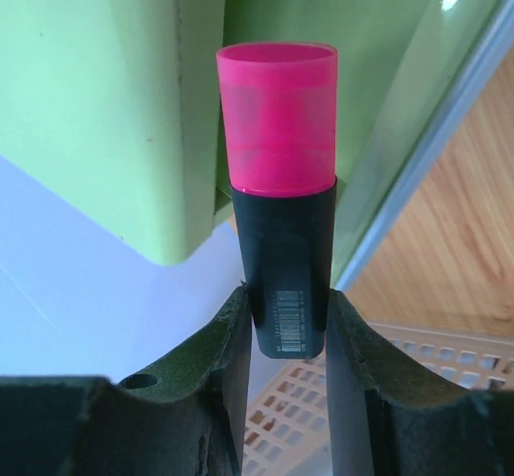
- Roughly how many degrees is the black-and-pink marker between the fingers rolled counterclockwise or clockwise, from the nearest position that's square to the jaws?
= 3° CCW
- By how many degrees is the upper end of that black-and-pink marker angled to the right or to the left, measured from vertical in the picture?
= 3° left
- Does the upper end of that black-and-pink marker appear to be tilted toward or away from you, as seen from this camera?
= Toward
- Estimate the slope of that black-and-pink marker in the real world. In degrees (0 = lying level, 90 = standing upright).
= 7°
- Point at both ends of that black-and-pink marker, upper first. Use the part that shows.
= (276, 42) and (294, 358)
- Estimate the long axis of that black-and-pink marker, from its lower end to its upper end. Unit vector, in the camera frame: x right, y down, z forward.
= [-0.09, -0.78, -0.62]
